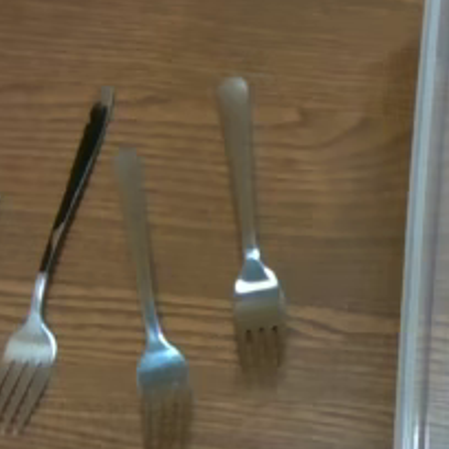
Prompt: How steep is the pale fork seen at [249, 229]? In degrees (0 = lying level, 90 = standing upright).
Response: 2 degrees.

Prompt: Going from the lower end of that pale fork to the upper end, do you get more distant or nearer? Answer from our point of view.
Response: More distant.

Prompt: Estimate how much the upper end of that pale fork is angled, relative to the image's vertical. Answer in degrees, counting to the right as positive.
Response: -7

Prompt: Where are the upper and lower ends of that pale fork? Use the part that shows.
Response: [232, 78] and [266, 368]

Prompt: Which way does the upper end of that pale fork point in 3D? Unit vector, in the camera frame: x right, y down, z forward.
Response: (-0.06, -0.83, 0.55)

